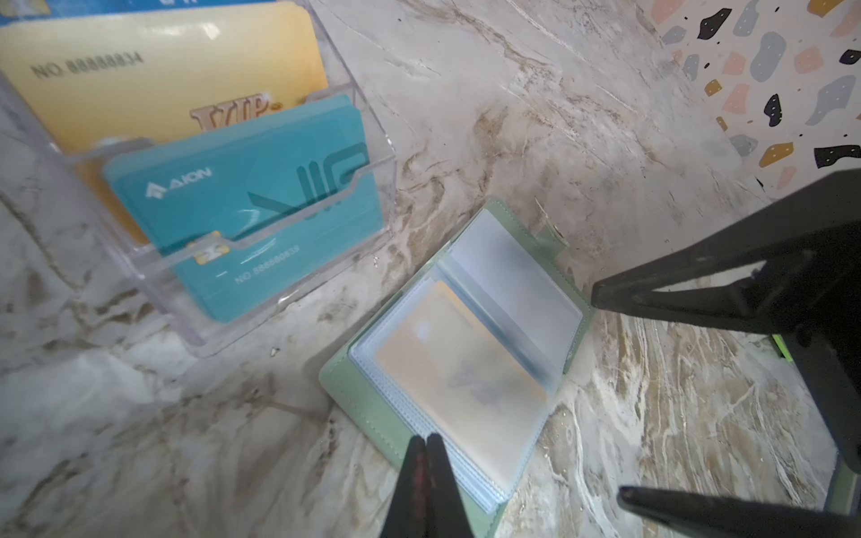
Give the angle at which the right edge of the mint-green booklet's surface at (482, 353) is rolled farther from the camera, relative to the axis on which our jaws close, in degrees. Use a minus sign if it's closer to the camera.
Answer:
24
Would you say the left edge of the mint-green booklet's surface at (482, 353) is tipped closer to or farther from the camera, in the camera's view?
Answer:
closer
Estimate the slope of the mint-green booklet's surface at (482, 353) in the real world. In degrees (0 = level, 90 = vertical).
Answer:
1°
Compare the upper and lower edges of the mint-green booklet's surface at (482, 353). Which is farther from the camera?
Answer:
upper
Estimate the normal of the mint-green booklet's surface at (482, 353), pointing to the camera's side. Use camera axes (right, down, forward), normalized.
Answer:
x=0.43, y=-0.38, z=-0.82
